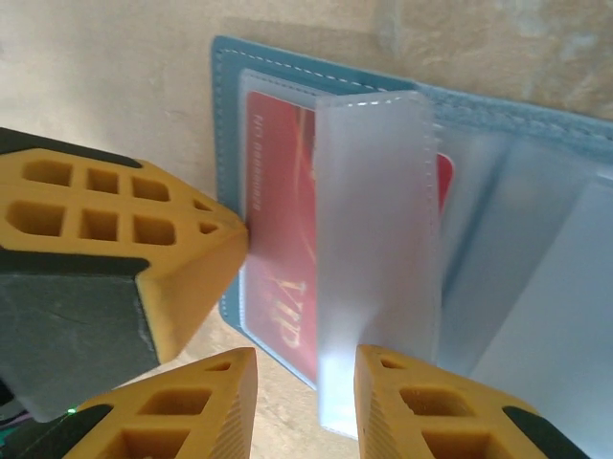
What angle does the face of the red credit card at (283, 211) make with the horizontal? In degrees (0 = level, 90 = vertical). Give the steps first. Normal (right, down, forward): x=-0.65, y=0.31, z=-0.70
Up: x=-0.59, y=0.37, z=-0.72
Result: 5°
